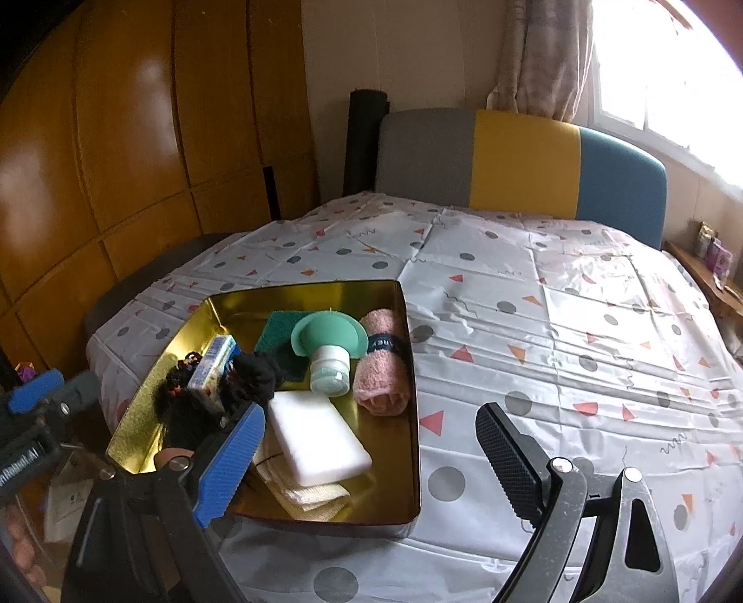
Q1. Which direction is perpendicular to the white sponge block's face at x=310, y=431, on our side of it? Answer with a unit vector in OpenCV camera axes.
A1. [0.10, -0.95, -0.31]

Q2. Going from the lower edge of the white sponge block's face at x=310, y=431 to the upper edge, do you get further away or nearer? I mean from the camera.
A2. further away

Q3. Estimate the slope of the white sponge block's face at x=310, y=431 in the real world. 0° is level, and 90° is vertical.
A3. 18°

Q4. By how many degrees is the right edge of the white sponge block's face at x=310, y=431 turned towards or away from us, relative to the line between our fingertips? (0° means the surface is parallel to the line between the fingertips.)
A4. away by 5°

